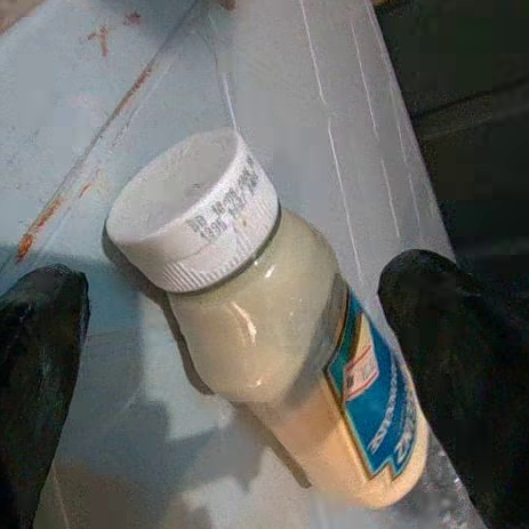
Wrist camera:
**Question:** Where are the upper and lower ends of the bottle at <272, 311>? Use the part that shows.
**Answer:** <161, 154> and <402, 496>

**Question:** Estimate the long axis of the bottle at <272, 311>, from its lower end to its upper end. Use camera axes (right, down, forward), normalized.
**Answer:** [-0.48, -0.72, -0.51]

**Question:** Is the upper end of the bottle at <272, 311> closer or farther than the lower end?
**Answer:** closer

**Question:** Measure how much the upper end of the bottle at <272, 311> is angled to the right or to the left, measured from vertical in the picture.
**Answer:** left by 35°

